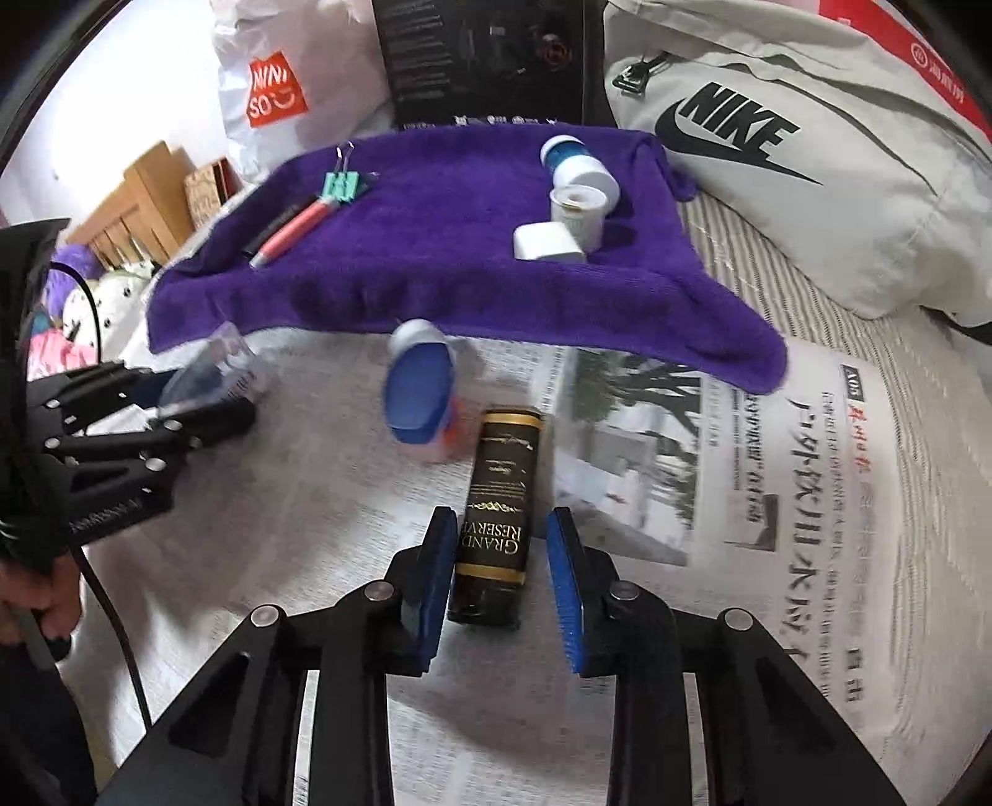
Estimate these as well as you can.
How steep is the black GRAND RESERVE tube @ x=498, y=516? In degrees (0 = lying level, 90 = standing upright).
3 deg

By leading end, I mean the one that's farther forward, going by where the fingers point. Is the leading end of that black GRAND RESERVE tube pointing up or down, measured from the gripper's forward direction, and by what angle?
42 deg up

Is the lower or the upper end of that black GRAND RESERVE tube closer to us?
The lower end

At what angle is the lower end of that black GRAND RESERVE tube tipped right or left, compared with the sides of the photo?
8 deg left

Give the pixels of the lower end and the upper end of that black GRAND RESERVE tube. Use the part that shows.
x=482, y=626 and x=513, y=405

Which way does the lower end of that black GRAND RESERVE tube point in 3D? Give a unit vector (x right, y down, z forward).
x=-0.14, y=0.80, z=-0.58

